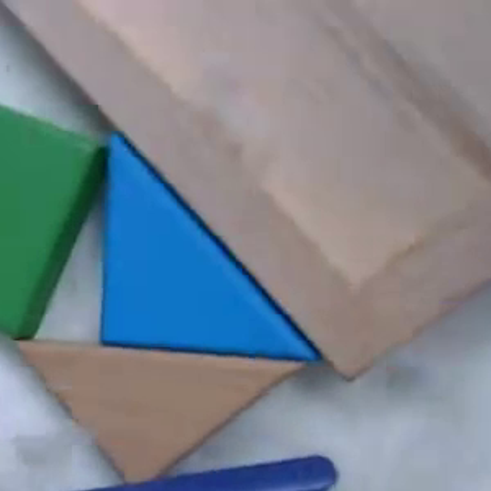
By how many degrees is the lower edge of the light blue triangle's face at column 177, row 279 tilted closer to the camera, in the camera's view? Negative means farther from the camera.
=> 2
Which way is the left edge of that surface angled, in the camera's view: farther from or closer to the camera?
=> Farther from the camera.
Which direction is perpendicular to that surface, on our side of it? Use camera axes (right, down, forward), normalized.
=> (-0.08, -0.07, -0.99)
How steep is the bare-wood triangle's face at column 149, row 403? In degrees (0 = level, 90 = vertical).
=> 5 degrees.
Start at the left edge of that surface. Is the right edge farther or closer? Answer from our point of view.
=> Closer.
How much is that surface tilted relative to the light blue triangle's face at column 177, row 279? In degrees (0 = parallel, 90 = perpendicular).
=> 7 degrees.
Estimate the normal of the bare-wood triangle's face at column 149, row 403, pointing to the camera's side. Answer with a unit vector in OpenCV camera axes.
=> (-0.15, 0.03, -0.99)
